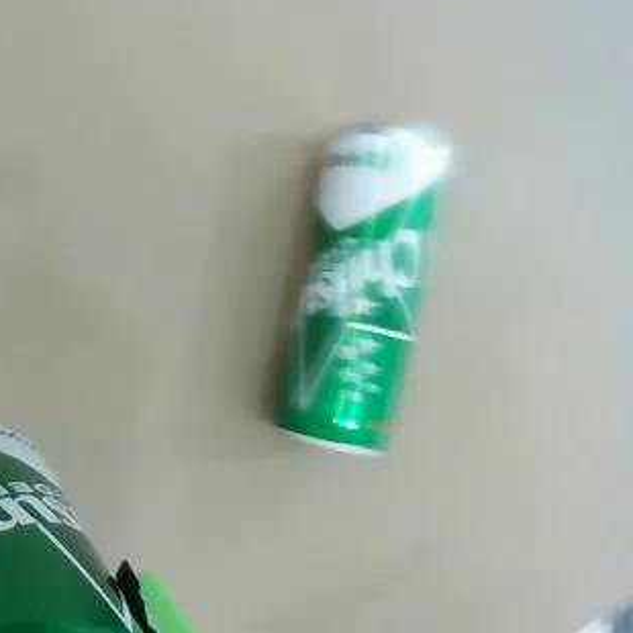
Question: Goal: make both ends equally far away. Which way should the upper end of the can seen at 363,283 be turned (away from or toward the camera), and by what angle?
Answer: turn it 6° toward the camera

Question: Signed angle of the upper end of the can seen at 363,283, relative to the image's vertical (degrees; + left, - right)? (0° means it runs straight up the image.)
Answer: -10

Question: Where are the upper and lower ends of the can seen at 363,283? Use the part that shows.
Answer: 386,119 and 329,446

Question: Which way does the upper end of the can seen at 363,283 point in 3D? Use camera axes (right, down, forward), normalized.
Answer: (0.20, -0.98, 0.05)

